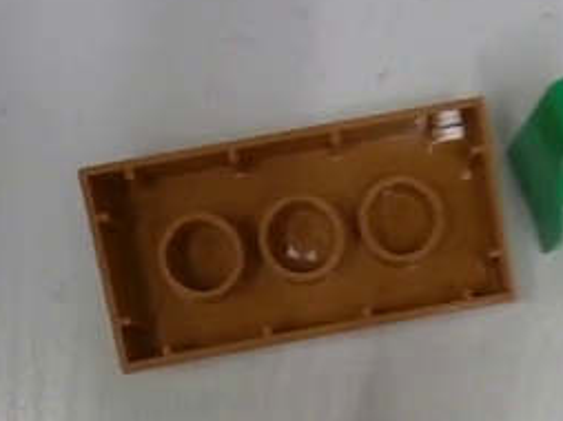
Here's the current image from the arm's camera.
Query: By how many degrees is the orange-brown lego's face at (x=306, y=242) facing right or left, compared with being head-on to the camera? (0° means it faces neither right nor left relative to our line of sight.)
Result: 2° left
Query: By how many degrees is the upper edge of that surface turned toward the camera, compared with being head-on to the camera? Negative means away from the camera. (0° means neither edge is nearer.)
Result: -9
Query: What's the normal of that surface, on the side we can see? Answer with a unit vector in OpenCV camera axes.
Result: (-0.06, -0.19, -0.98)
